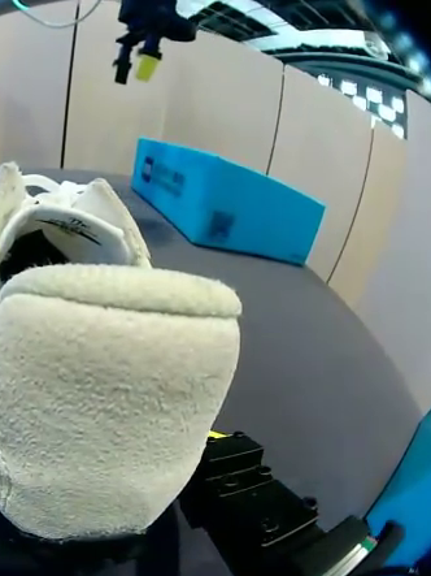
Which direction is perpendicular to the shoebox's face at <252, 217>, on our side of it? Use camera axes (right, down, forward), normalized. (0.47, 0.56, -0.68)
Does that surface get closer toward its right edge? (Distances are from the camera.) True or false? false
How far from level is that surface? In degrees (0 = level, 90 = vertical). 90°
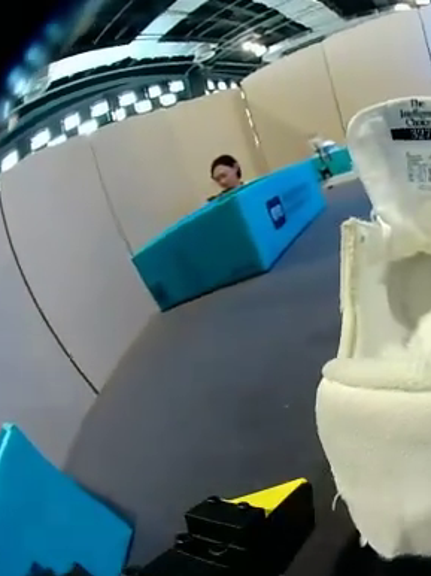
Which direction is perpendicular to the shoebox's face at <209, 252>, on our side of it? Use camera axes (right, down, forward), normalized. (-0.45, 0.55, -0.70)
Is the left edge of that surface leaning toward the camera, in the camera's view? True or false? false
